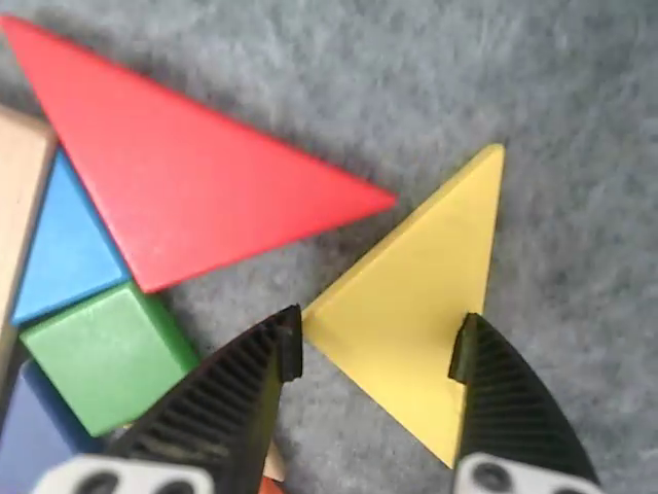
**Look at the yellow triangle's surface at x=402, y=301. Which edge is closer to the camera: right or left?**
The left edge.

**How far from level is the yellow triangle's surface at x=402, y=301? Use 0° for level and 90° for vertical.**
3°.

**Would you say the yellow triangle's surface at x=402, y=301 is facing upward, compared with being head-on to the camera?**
No.

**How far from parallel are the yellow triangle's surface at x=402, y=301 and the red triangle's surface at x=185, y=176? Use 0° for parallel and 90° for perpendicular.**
2°.

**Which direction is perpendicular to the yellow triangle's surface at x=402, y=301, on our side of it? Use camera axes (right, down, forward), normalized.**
[0.07, 0.33, -0.94]

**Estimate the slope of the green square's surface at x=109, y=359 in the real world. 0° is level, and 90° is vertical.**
2°.

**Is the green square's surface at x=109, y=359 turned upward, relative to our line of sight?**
No.

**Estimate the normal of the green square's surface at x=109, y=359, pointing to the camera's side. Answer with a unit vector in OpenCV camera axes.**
[0.03, 0.28, -0.96]

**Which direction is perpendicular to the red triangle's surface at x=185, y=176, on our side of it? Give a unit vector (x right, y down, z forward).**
[0.04, 0.32, -0.95]

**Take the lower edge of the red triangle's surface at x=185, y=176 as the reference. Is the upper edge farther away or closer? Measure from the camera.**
Closer.

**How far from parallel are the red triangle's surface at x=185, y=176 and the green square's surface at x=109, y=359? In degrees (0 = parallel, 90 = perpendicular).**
2°.

